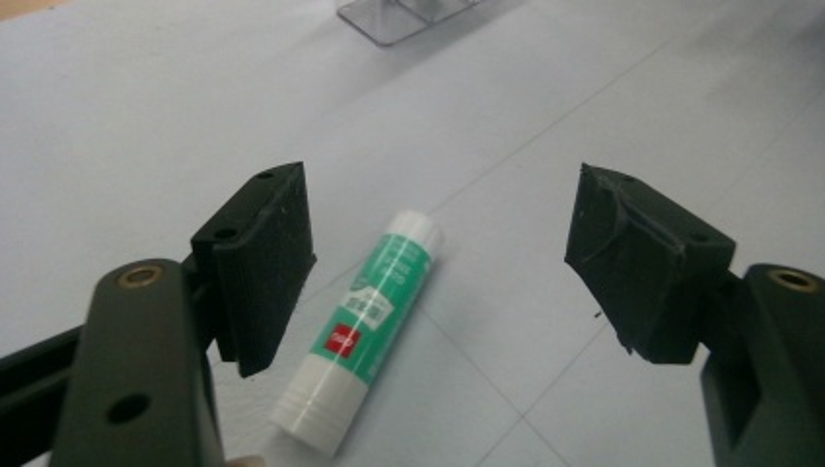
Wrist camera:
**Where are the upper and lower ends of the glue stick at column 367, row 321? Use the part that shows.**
column 425, row 216 and column 301, row 440

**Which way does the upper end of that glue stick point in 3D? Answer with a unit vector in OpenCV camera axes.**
[0.43, -0.77, 0.48]

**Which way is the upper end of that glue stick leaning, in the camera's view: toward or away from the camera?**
Away.

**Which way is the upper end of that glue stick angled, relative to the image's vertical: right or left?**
Right.

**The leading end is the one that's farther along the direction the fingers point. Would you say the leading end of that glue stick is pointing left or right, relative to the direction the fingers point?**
Right.

